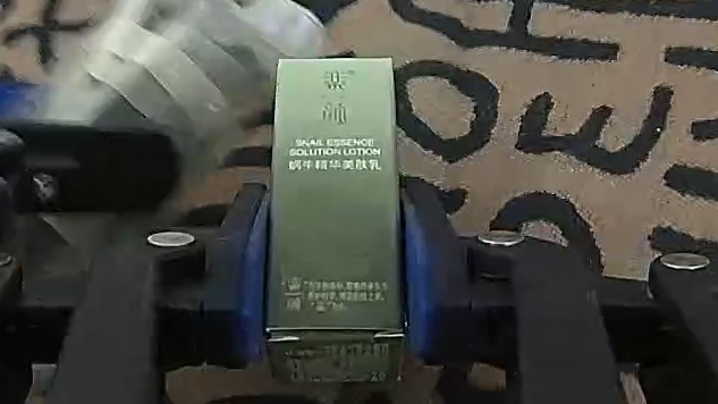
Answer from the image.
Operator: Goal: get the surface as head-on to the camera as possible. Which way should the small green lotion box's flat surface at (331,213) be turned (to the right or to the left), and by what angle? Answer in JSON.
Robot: {"turn": "right", "degrees": 8}
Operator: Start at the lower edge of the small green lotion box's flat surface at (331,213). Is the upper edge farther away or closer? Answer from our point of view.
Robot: Farther away.
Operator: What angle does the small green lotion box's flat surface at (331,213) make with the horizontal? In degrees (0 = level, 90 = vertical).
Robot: 4 deg.
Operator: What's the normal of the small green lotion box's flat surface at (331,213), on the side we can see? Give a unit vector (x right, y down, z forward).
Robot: (-0.10, -0.51, -0.86)
